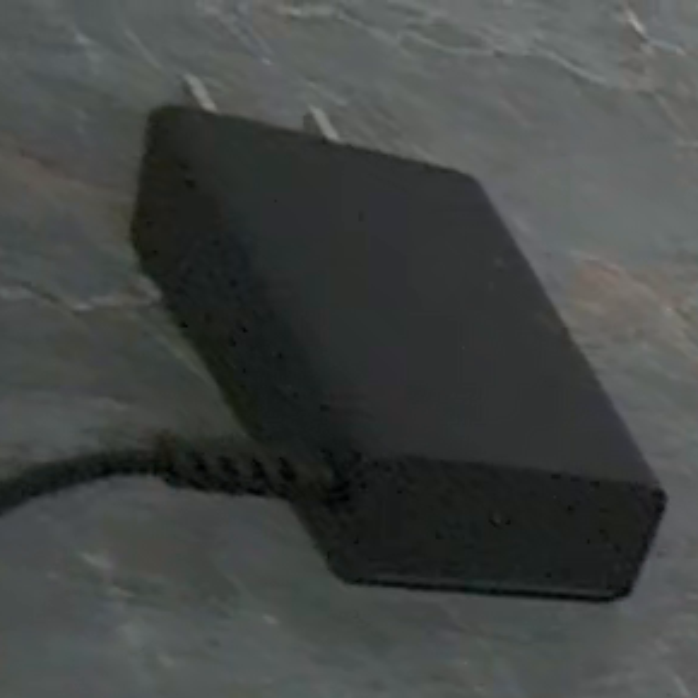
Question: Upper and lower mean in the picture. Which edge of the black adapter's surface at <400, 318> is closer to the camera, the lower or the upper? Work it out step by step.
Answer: Normal (right, down, forward): (0.23, -0.68, -0.70)
Result: The lower edge

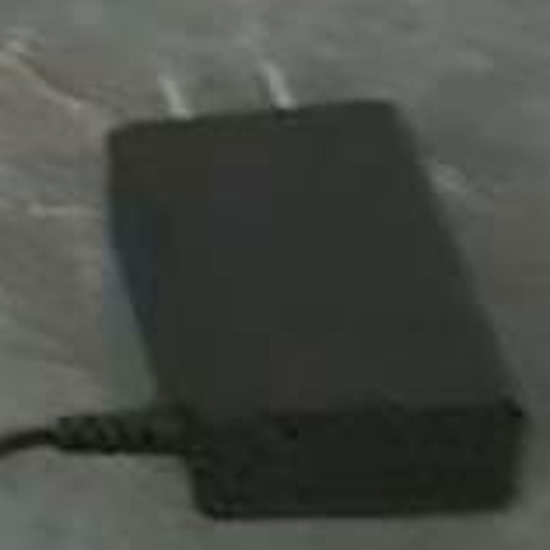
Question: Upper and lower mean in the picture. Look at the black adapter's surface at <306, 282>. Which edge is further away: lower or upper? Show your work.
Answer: Normal (right, down, forward): (0.07, -0.58, -0.81)
Result: The upper edge

